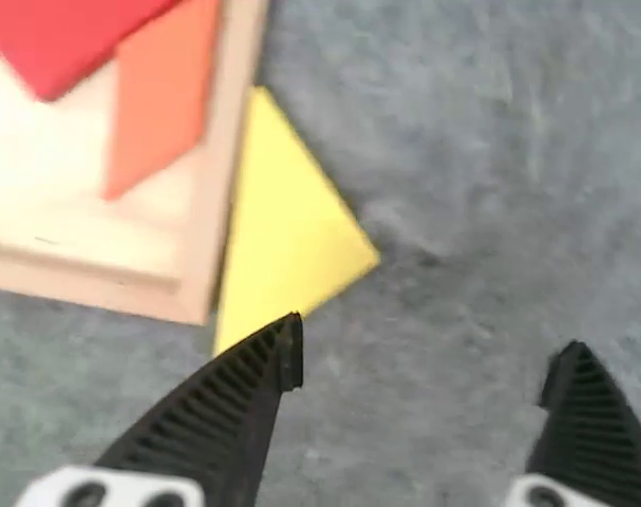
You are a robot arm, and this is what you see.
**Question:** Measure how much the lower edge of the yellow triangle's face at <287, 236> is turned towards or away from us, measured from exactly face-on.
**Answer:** 3 degrees away from us

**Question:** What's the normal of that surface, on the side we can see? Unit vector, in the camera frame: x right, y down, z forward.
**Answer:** [0.02, 0.09, -1.00]

